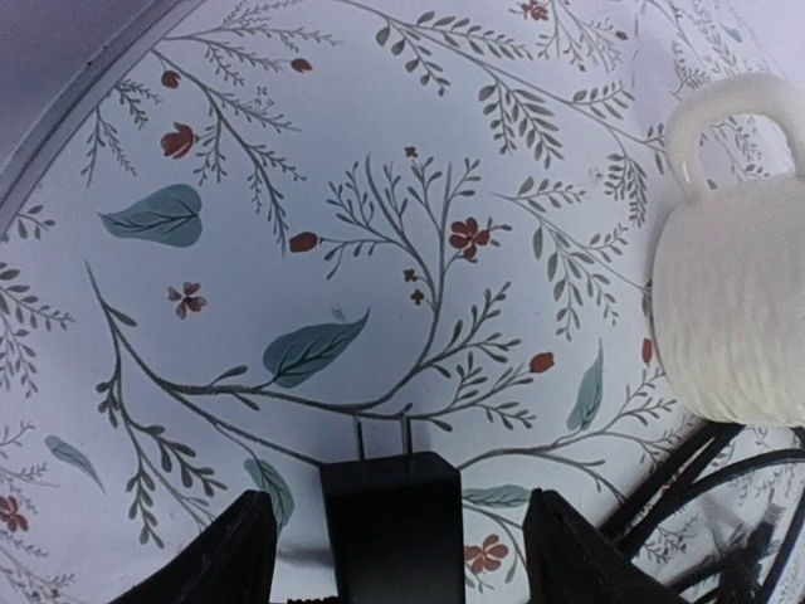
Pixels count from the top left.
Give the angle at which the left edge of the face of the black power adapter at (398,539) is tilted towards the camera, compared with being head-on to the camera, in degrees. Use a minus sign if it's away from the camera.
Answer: 13
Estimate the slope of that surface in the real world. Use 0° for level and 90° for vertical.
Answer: 3°
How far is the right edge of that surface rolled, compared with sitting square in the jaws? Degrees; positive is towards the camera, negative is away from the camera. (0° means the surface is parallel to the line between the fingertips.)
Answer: -12
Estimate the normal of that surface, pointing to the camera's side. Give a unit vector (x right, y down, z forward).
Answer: x=0.20, y=-0.04, z=-0.98
